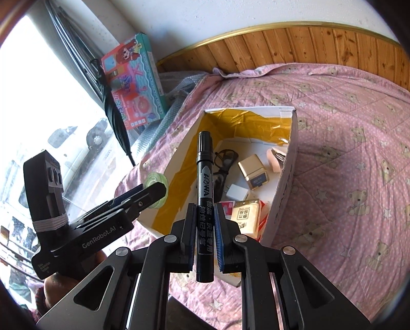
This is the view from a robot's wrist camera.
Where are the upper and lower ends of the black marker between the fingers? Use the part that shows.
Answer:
(205, 131) and (204, 282)
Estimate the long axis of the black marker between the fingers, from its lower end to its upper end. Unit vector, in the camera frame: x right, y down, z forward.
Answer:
[0.00, -0.82, 0.57]
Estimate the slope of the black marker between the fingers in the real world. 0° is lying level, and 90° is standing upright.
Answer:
2°.
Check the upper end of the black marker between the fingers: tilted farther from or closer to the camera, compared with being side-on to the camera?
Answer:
Farther.
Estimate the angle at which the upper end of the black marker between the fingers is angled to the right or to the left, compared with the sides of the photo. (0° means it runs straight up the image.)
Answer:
0°.
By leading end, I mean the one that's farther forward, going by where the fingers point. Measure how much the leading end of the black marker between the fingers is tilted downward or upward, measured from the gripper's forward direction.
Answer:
Up by 41°.
